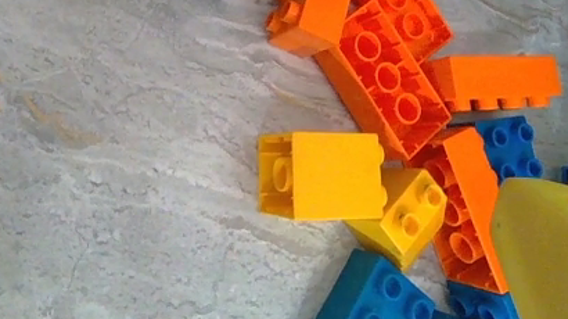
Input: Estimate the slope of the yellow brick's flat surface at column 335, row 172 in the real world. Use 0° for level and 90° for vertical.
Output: 1°
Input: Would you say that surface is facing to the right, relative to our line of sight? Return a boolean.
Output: true
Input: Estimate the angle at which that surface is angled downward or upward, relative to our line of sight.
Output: 0°
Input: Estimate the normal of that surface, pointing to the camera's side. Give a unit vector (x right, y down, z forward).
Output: [0.43, -0.01, -0.90]
